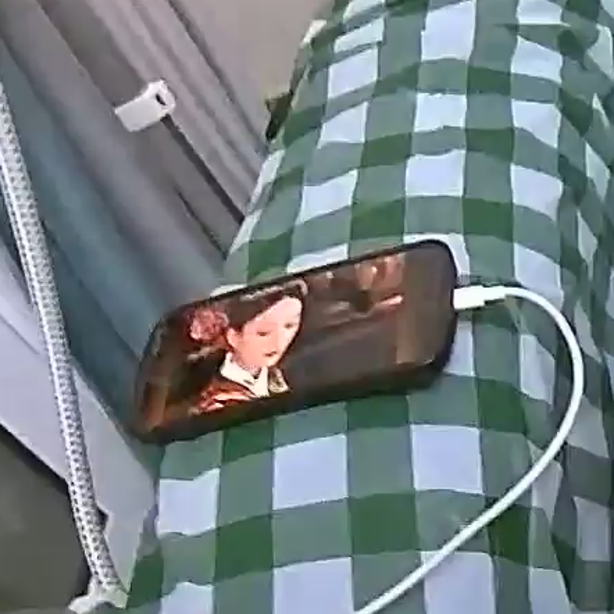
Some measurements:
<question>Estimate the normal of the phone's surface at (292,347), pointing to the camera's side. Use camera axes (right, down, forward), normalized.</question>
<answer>(-0.42, -0.64, -0.64)</answer>
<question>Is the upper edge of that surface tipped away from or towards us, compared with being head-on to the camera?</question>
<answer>away</answer>
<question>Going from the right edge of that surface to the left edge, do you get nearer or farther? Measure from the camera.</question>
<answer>farther</answer>
